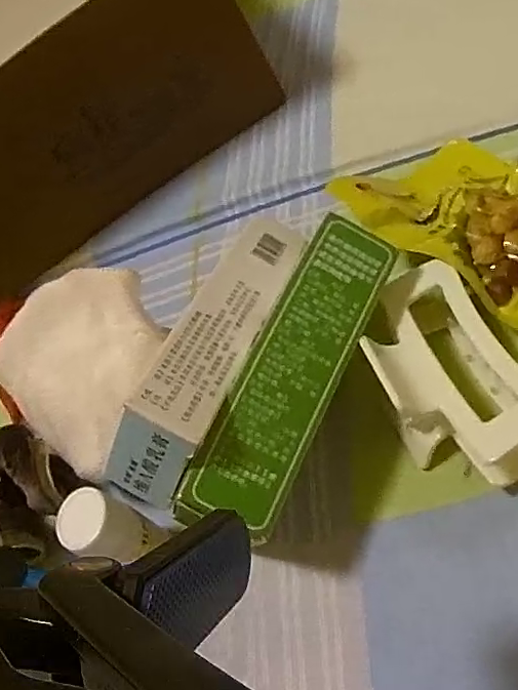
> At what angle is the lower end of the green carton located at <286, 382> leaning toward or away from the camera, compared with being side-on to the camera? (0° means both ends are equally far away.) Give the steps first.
Ends: lower <212, 537>; upper <365, 230>
Axis, upper to lower (right, down, forward): [-0.45, 0.83, -0.34]
Result: 19 degrees toward
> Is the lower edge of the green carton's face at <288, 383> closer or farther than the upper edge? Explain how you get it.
Normal (right, down, forward): [0.15, -0.30, -0.94]
Result: Closer
